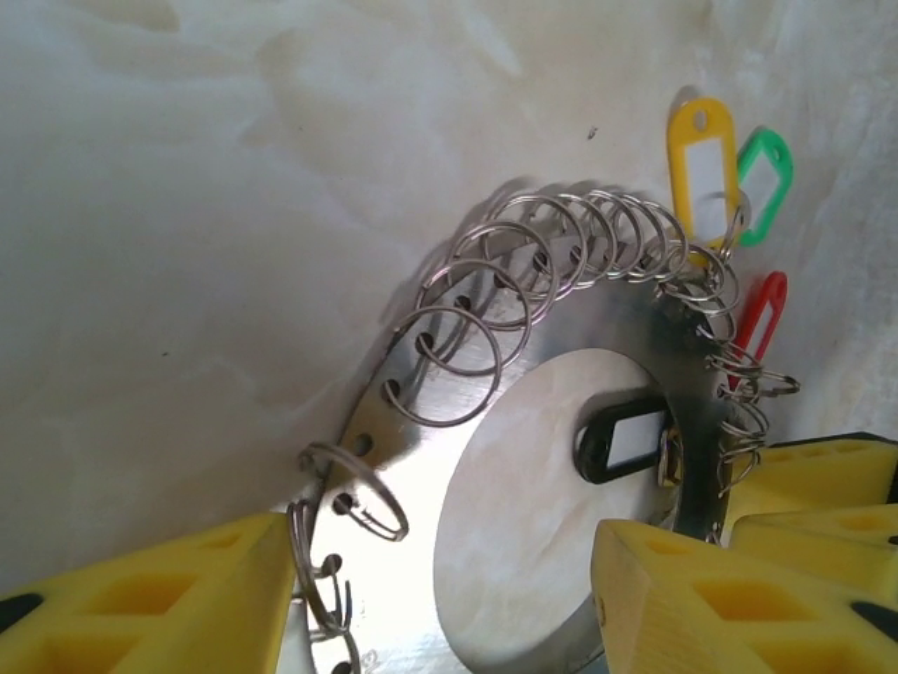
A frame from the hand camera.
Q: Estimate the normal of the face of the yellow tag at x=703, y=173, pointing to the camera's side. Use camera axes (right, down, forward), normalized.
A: x=0.59, y=0.17, z=-0.79
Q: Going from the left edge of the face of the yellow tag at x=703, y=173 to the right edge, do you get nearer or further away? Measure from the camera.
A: Further away
